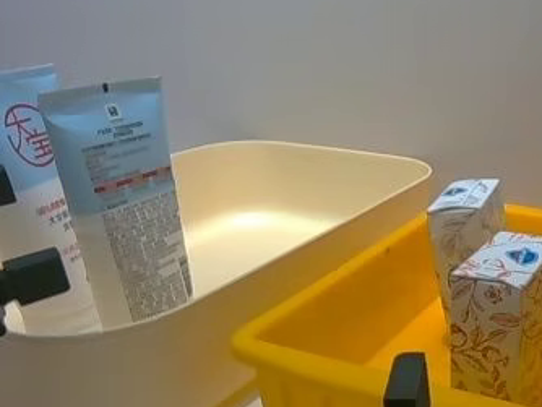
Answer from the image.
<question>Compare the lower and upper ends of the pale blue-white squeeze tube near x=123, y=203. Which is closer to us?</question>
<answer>Upper.</answer>
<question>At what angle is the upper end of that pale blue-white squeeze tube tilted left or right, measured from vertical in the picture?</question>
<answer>Left by 13 degrees.</answer>
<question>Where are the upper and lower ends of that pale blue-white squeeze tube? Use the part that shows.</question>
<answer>x=94, y=80 and x=151, y=319</answer>
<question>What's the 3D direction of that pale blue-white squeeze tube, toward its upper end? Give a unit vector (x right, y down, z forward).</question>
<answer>[-0.11, -0.93, -0.35]</answer>
